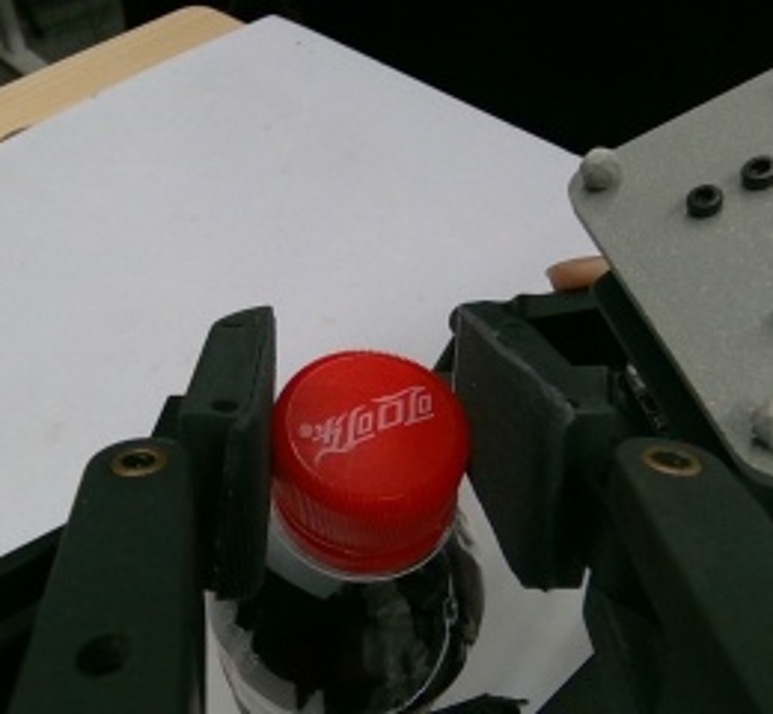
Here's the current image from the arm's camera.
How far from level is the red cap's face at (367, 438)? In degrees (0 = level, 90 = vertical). 5 degrees
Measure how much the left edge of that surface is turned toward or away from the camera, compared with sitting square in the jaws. 0 degrees
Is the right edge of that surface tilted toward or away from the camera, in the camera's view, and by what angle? 4 degrees away
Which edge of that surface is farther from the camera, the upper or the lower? Upper
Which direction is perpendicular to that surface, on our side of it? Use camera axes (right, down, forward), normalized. (0.08, -0.65, -0.76)
